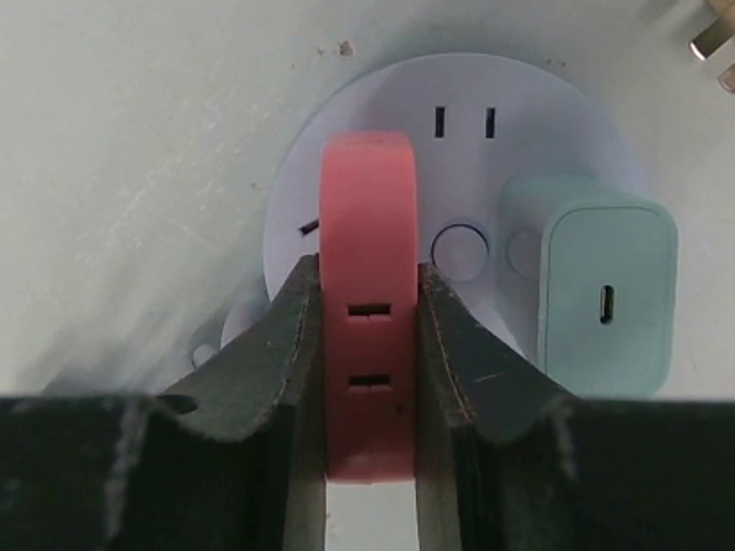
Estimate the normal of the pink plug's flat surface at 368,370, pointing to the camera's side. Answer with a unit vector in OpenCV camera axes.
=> [0.02, 0.30, -0.95]
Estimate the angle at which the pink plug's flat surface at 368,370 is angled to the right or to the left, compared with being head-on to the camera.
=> 1 degree to the right
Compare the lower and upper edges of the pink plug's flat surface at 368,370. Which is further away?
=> the lower edge
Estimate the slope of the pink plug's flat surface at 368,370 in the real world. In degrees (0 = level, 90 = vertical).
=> 2 degrees
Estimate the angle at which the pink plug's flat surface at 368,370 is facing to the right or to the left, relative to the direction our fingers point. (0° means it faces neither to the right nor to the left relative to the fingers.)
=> 3 degrees to the right
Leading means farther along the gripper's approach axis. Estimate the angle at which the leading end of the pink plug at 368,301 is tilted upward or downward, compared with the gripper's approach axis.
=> 47 degrees upward
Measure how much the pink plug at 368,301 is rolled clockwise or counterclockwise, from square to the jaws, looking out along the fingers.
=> 1 degree counterclockwise
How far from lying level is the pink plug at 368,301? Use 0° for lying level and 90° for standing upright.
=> 1 degree
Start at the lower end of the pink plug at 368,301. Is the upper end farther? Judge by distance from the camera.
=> no
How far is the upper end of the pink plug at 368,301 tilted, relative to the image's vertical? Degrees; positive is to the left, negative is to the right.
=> 1
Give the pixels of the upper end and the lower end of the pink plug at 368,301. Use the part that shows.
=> 365,132 and 371,481
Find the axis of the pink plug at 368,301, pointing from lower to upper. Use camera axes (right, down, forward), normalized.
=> [-0.02, -0.97, -0.25]
